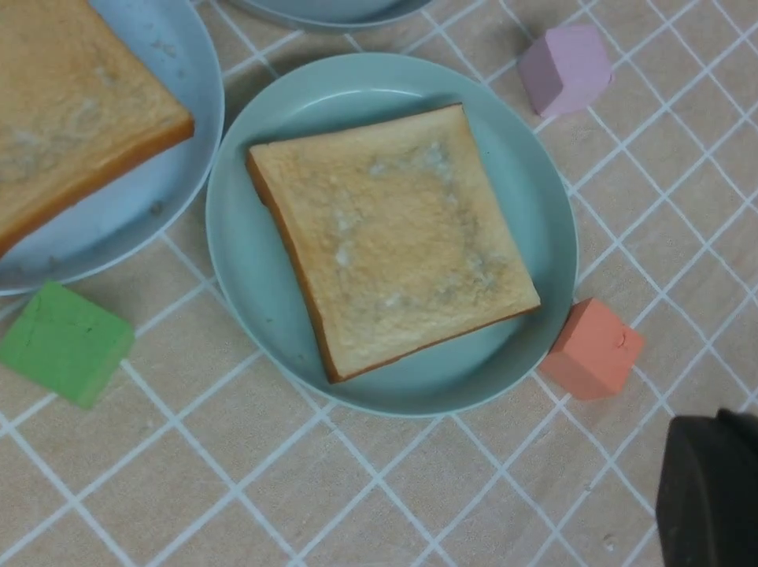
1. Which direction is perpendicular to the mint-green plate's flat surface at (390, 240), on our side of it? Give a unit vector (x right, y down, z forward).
(0.24, -0.27, -0.93)
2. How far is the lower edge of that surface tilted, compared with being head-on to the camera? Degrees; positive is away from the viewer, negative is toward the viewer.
-20
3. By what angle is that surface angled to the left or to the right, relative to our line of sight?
16° to the right
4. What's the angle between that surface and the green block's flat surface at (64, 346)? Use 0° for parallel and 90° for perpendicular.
1°
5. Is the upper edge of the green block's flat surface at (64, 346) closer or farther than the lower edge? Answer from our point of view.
Farther
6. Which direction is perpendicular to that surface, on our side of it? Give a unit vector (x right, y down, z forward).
(0.25, -0.26, -0.93)
